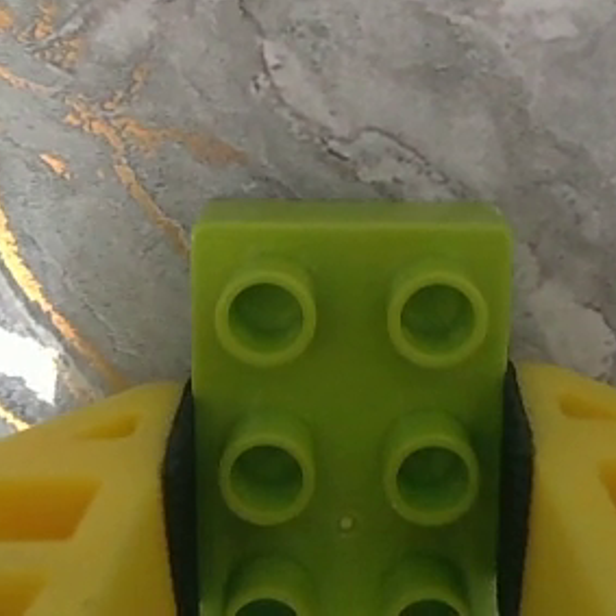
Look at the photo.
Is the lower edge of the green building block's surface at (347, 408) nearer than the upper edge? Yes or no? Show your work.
Normal (right, down, forward): (-0.03, 0.33, -0.94)
Result: no
